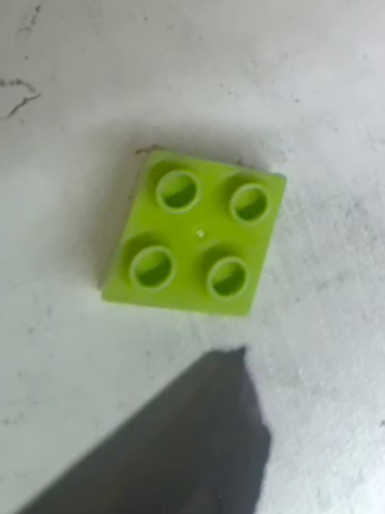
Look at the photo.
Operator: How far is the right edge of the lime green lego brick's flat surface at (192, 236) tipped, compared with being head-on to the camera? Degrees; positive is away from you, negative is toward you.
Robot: 6
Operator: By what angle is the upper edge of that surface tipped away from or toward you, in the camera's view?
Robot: Toward me by 4°.
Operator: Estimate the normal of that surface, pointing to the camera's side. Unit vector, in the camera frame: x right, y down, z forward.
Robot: x=0.11, y=0.10, z=-0.99
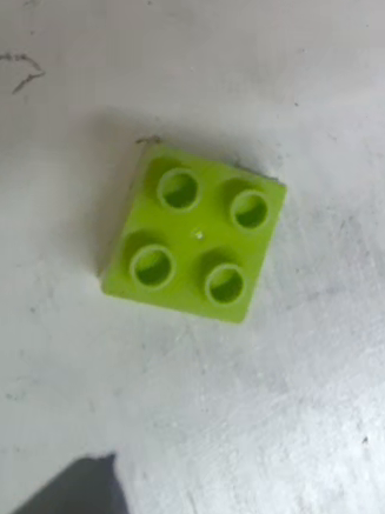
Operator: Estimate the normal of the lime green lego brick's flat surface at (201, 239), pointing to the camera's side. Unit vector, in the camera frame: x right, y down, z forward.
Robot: x=0.14, y=0.16, z=-0.98
